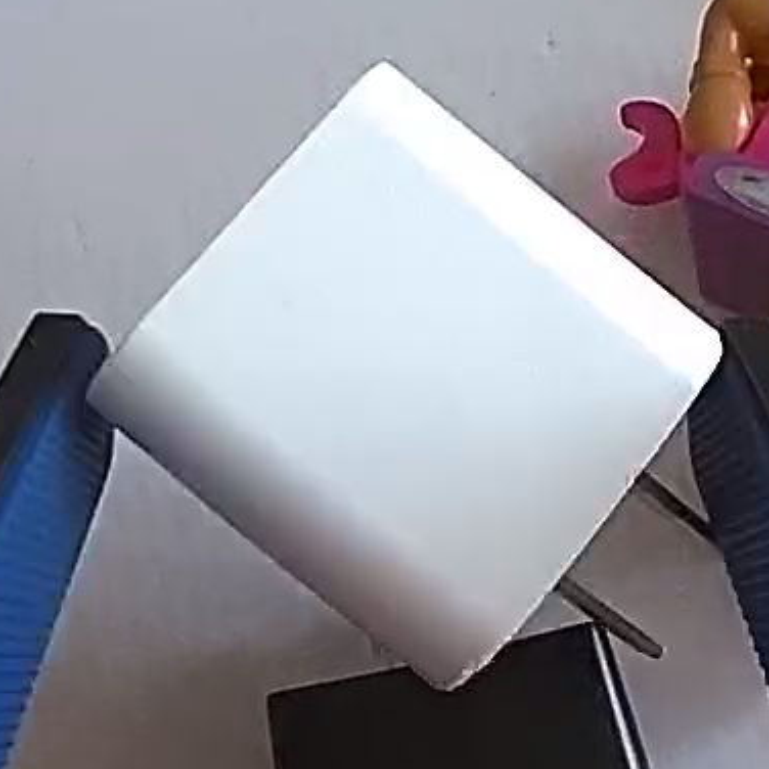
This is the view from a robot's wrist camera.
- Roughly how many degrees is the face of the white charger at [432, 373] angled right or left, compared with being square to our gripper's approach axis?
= 7 degrees right.
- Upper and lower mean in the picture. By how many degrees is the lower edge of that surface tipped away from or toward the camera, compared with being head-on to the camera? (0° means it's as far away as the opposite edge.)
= 5 degrees toward the camera.
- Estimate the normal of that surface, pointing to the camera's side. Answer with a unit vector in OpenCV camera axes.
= (0.10, -0.07, -0.99)
